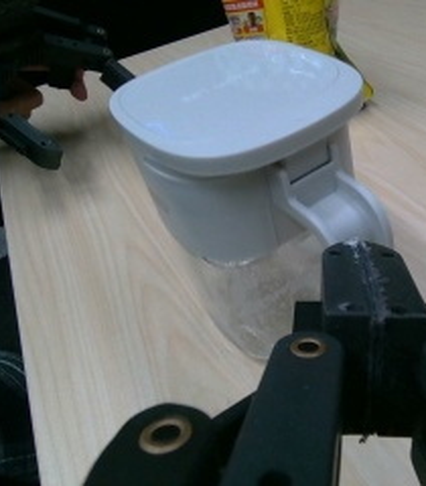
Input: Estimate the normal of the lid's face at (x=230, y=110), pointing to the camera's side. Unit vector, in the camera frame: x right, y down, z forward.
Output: (-0.26, -0.69, -0.67)
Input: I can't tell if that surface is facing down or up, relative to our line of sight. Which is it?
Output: up
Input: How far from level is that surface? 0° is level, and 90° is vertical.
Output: 2 deg
